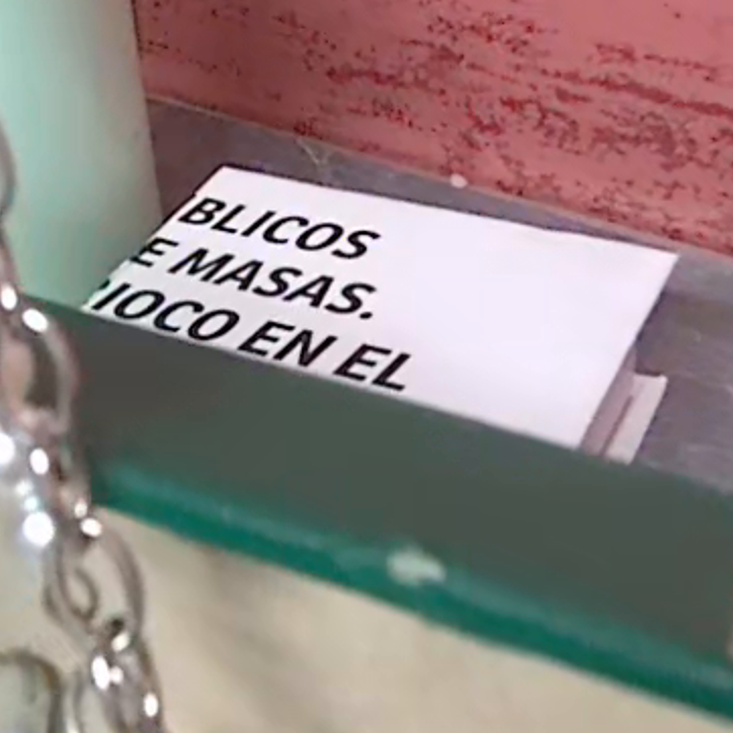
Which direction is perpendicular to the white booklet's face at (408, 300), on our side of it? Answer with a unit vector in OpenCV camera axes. (-0.07, -0.80, -0.60)
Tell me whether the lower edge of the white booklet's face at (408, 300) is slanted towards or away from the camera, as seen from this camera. Towards
